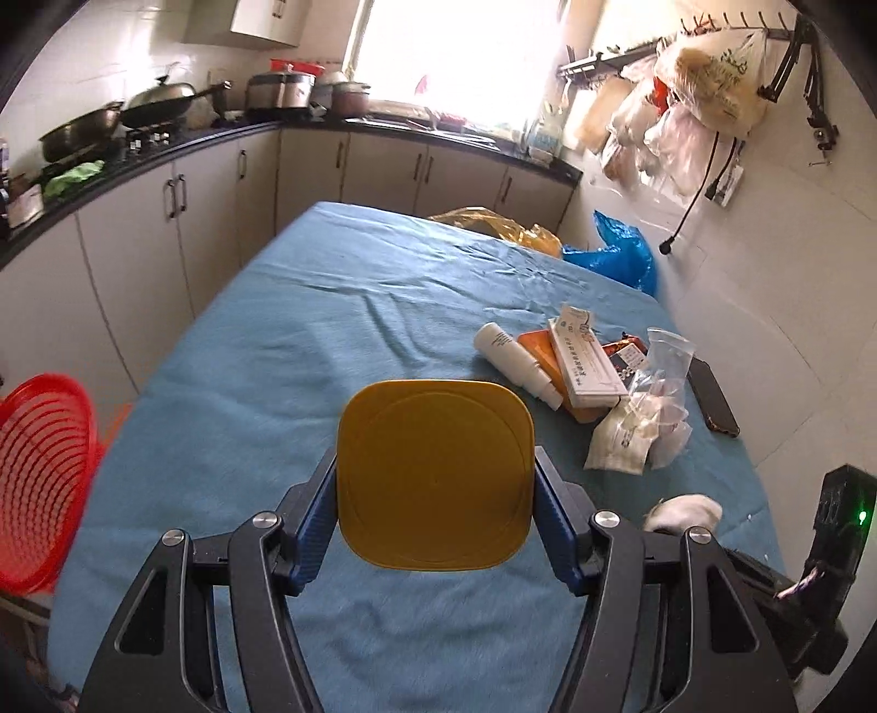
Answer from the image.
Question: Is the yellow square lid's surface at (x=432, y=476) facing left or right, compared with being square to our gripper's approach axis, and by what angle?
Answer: right by 4 deg

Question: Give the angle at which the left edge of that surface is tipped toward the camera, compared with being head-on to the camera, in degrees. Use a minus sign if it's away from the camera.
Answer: 4

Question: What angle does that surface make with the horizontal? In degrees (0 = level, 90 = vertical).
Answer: 37 deg

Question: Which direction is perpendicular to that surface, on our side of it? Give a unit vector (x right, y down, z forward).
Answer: [0.09, -0.19, -0.98]

